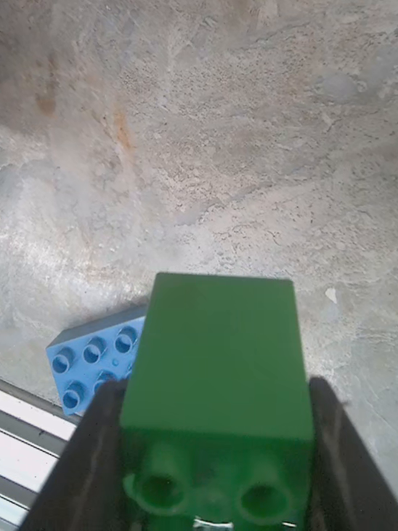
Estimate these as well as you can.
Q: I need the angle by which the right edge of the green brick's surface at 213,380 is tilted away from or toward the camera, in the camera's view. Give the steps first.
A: Normal (right, down, forward): (-0.02, -0.82, -0.57)
Result: 0°.
